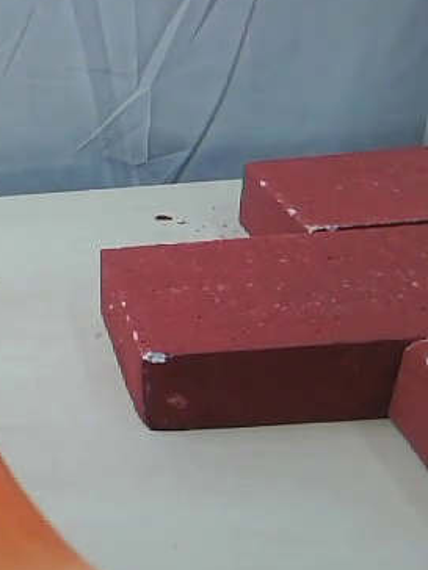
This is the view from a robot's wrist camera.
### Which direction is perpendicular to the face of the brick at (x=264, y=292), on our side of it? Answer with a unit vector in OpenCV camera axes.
(0.07, -0.87, -0.50)

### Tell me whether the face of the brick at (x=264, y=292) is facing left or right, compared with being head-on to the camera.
Right

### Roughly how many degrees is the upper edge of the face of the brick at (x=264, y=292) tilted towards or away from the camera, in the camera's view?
60 degrees away

